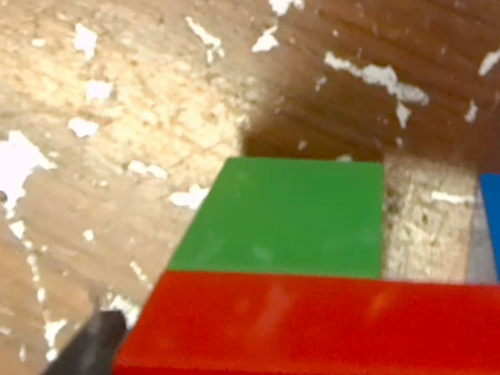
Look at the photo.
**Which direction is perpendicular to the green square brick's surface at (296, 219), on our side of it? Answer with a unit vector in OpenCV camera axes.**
(0.02, -0.89, -0.45)

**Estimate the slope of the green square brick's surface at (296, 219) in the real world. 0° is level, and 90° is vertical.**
88°

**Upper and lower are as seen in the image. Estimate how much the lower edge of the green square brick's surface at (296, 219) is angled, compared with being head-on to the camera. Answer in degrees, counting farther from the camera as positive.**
-61

